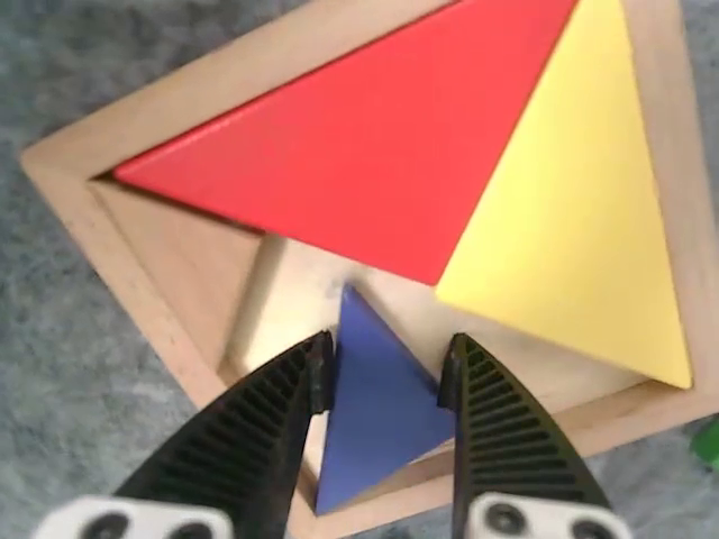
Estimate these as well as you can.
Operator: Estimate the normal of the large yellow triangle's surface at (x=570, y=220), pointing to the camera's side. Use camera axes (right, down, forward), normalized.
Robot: (0.08, 0.35, -0.93)
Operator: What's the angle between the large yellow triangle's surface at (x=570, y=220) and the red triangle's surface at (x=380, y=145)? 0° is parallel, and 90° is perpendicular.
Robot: 1 degree
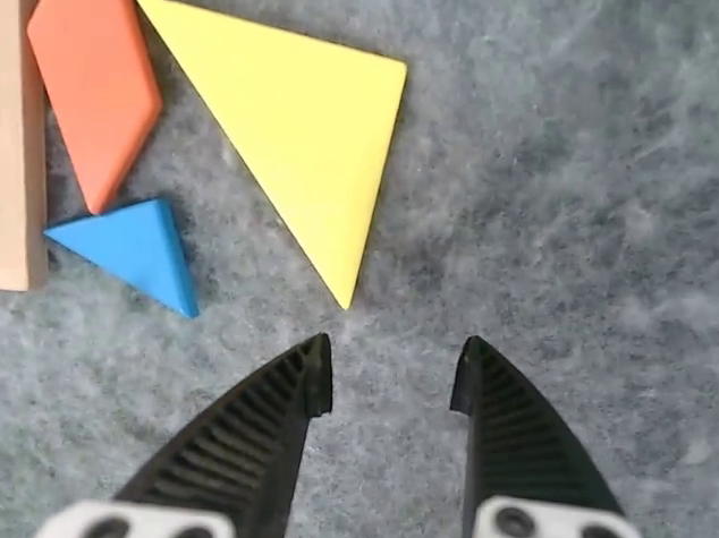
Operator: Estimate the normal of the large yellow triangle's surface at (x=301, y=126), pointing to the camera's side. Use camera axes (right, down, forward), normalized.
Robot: (-0.05, 0.25, -0.97)
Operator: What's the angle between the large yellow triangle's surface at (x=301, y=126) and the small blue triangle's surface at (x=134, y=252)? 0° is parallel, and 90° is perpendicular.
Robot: 4 degrees
